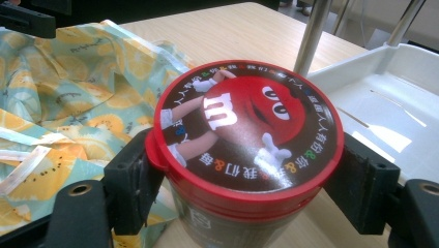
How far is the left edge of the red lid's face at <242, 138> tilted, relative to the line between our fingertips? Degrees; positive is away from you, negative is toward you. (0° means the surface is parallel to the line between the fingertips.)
-2
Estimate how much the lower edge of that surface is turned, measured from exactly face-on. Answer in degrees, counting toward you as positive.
35
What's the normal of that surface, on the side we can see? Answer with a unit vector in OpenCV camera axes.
(0.04, -0.62, -0.78)
